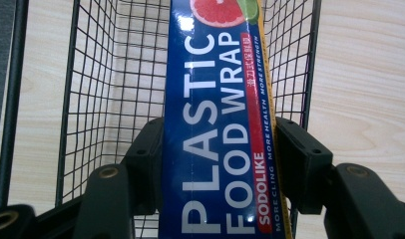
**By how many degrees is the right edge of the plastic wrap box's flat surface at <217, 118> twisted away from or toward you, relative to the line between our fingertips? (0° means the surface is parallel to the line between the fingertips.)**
1 deg away

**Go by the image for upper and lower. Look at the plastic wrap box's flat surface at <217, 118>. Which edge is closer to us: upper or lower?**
Lower

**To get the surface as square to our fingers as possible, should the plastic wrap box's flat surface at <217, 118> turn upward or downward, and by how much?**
Turn it 32 deg down

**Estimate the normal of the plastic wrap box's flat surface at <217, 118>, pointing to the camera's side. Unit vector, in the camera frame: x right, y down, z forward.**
(0.04, -0.25, -0.97)

